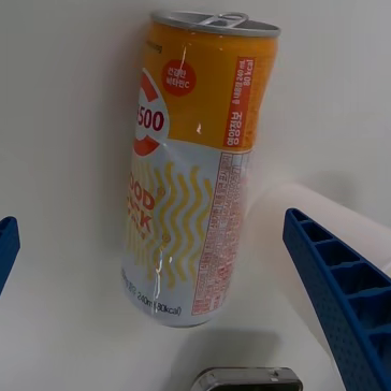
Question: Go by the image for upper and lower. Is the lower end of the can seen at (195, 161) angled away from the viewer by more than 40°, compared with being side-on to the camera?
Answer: No.

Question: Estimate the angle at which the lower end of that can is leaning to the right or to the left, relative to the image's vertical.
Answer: 8° to the left.

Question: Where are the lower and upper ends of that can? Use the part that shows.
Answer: (171, 325) and (216, 10)

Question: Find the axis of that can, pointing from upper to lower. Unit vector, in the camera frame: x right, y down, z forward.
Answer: (-0.14, 0.87, 0.47)

